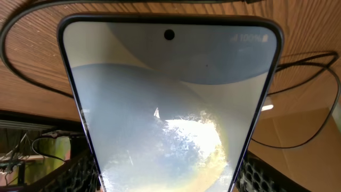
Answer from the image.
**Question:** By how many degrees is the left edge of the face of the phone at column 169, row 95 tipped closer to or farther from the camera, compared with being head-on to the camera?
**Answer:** farther from the camera by 2 degrees

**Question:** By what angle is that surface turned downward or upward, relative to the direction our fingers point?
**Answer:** downward by 2 degrees

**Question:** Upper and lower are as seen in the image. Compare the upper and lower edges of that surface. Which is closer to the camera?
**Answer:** the upper edge

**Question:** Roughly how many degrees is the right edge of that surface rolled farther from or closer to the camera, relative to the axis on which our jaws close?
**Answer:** closer to the camera by 1 degree

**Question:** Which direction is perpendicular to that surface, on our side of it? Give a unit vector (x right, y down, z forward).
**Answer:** x=-0.02, y=0.47, z=-0.88

